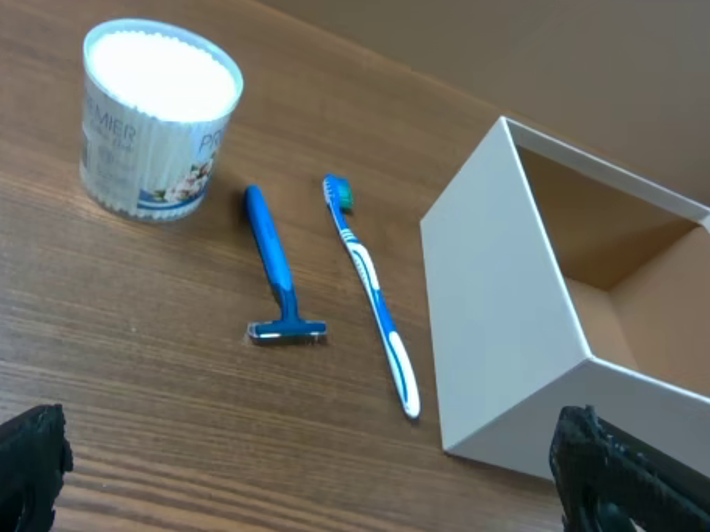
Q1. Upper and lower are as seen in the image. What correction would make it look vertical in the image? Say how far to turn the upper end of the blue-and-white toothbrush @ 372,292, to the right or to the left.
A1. turn it right by 22°

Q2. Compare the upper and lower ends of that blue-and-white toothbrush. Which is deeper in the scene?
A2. upper

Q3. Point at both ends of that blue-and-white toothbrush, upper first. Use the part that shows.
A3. 326,175 and 421,415

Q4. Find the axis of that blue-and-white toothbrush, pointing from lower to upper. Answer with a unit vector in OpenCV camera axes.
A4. [-0.30, -0.77, 0.56]

